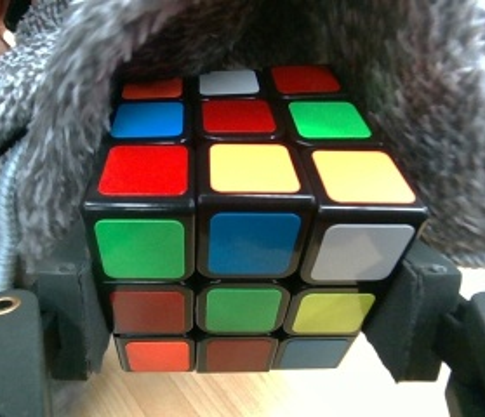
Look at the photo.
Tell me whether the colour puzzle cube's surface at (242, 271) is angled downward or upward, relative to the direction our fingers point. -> Down
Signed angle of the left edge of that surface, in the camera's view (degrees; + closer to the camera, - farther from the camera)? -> 8
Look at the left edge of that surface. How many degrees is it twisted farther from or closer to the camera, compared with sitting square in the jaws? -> 1 deg closer
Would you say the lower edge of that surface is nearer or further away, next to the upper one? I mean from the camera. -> Further away
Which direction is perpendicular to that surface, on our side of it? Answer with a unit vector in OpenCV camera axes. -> x=0.10, y=0.62, z=-0.77
